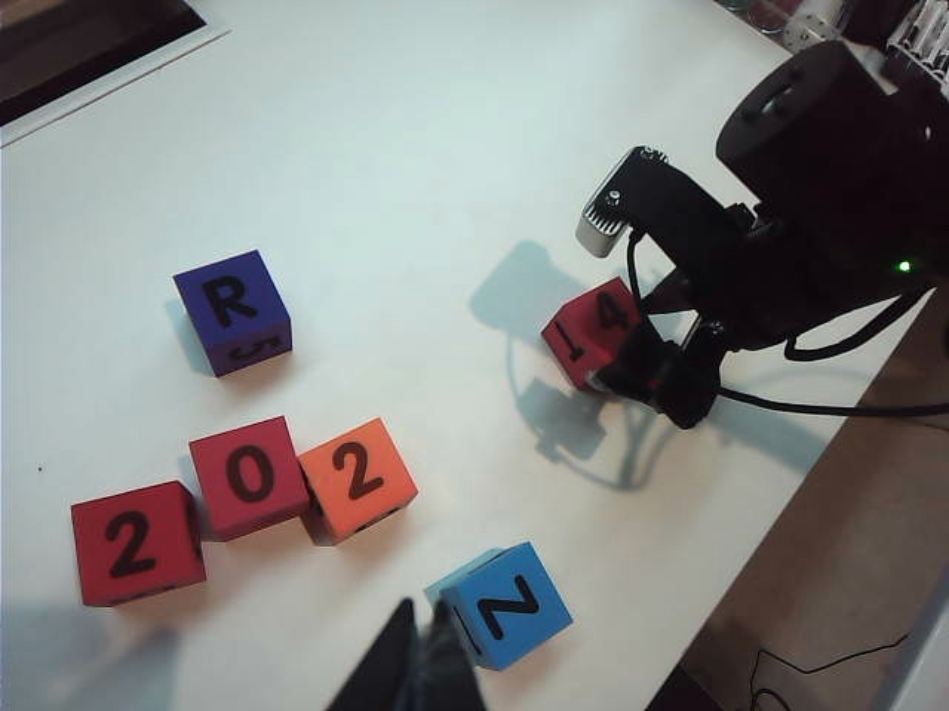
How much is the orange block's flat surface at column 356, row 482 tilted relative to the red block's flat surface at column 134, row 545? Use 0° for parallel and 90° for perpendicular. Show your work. Normal (right, down, forward): [0.22, -0.34, -0.91]
Other normal: [0.23, -0.36, -0.90]
Result: 1°
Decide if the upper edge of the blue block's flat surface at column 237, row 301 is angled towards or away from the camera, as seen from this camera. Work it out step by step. Normal (right, down, forward): [0.22, -0.34, -0.91]
Result: away from the camera
